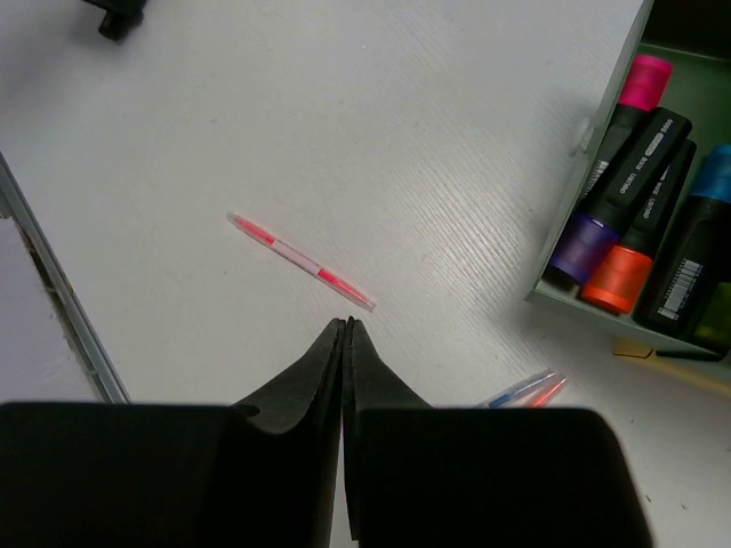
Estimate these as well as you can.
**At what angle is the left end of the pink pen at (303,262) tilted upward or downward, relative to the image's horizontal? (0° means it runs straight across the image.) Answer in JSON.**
{"direction": "up", "degrees": 32}

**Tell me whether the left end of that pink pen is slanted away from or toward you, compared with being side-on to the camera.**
Away.

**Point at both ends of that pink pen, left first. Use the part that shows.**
(228,214) and (374,307)

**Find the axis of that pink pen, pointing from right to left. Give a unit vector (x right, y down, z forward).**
(-0.82, -0.51, 0.25)

